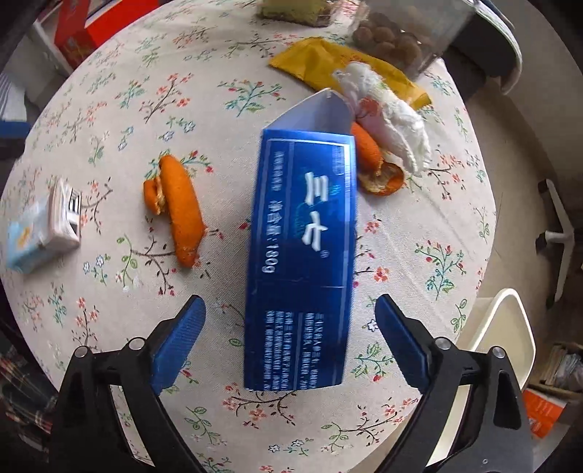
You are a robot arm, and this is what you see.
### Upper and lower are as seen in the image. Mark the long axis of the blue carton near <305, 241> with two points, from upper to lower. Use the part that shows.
<315, 88> and <291, 394>

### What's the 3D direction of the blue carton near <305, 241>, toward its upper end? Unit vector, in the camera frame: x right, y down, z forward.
[0.08, -0.99, 0.08]

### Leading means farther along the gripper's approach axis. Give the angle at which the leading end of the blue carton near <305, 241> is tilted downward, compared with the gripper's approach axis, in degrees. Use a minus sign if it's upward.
-71

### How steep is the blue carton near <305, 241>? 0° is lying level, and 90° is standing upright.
3°

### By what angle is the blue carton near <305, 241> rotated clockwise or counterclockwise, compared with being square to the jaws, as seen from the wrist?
CW by 5°

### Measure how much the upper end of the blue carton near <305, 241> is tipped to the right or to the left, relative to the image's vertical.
right by 4°

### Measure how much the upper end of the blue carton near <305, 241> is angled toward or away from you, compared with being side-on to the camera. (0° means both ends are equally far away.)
away by 6°

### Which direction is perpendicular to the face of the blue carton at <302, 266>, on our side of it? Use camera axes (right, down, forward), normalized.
[0.06, -0.08, -0.99]

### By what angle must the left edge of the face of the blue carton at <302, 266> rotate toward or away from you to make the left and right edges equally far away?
turn it away from me by 6°

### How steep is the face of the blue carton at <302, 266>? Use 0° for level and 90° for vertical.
3°

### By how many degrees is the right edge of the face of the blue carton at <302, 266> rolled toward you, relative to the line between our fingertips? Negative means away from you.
-4

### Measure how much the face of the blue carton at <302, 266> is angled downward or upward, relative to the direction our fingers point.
up by 19°

